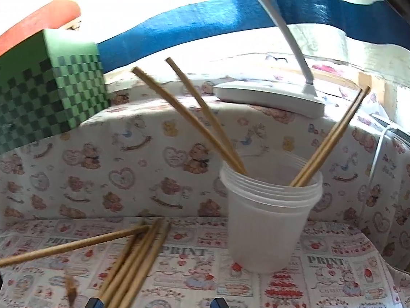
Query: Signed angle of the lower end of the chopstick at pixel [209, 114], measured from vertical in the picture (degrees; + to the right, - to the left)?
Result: 34
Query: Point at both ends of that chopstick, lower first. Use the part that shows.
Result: [245, 175] and [167, 58]
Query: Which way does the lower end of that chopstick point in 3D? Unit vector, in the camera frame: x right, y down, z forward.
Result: [0.50, 0.87, -0.01]
